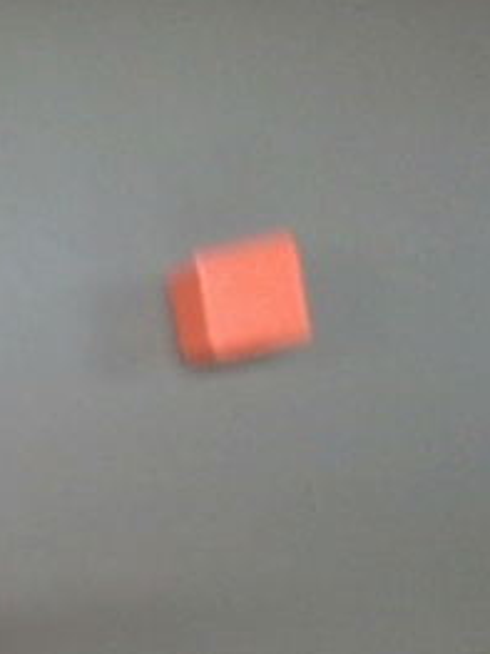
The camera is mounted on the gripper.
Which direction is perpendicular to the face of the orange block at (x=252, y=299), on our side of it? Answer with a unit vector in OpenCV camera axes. (0.33, -0.06, -0.94)
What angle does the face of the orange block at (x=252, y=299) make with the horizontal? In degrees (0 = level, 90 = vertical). 2 degrees.
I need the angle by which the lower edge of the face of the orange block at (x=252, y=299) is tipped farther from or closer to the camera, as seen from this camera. Closer to the camera by 5 degrees.
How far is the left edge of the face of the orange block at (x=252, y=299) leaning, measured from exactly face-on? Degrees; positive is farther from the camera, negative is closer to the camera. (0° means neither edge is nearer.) -19
